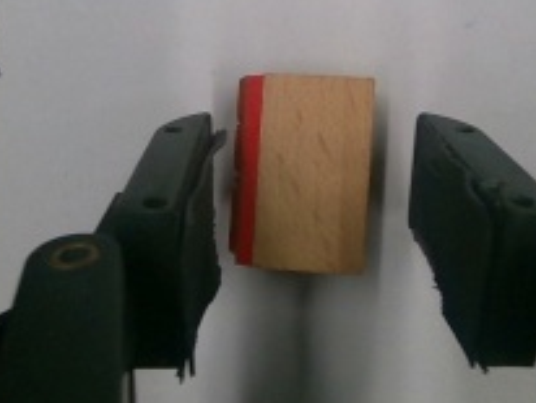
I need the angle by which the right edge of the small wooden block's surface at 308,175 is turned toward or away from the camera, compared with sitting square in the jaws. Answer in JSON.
{"direction": "toward", "degrees": 3}
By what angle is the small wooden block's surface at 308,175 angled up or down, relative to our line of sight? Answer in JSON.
{"direction": "down", "degrees": 4}
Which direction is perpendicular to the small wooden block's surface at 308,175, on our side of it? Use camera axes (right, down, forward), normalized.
[-0.04, 0.12, -0.99]
